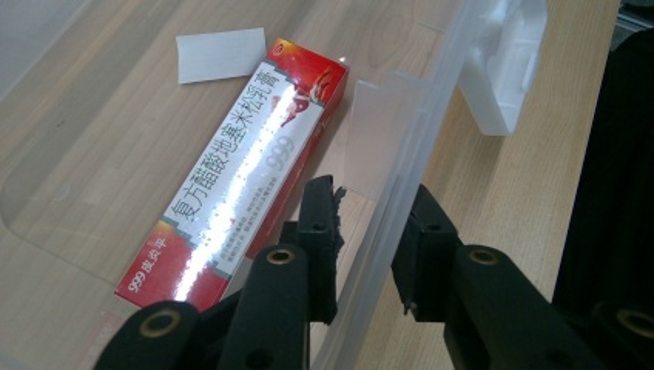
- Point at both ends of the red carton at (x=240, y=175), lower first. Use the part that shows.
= (x=157, y=314) and (x=317, y=48)
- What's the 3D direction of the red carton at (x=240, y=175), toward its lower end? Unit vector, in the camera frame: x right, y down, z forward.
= x=-0.44, y=0.85, z=-0.28
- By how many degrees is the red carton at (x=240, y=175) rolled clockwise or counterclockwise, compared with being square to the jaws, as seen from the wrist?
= 31° CW
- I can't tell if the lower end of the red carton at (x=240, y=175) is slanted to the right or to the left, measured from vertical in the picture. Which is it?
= left
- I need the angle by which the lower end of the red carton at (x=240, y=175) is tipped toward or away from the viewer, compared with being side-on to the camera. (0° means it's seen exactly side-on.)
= 13° toward
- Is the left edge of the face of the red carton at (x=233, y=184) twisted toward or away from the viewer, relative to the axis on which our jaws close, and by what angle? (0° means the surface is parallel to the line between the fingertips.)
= 2° toward
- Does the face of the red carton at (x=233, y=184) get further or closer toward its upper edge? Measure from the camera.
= further
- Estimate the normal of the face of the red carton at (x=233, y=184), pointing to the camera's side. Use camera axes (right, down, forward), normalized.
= x=0.04, y=-0.29, z=-0.96
